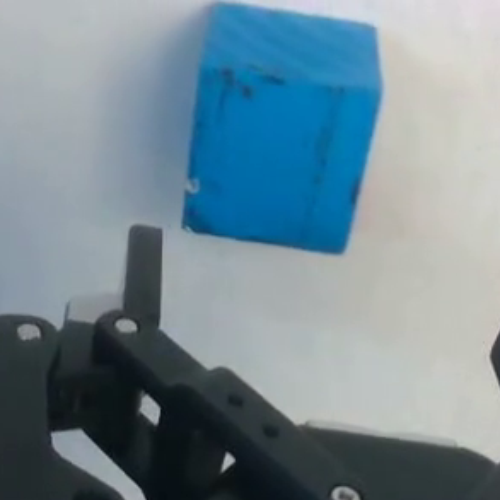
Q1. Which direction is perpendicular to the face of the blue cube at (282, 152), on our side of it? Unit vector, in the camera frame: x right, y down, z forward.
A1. x=-0.04, y=0.47, z=-0.88

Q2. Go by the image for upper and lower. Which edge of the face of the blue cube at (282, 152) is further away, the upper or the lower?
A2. lower

